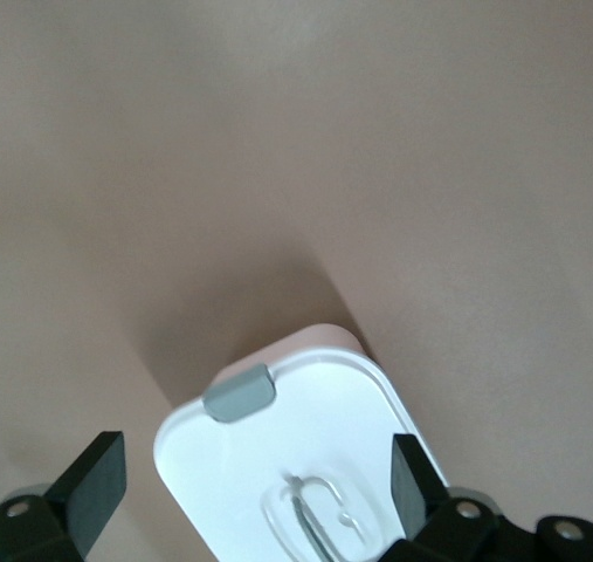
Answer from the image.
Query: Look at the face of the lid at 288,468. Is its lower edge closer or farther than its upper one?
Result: Farther
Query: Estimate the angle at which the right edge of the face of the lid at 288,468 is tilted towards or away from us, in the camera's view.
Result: 4° towards us
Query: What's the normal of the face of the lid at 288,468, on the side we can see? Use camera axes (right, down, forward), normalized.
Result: x=-0.03, y=0.32, z=-0.95
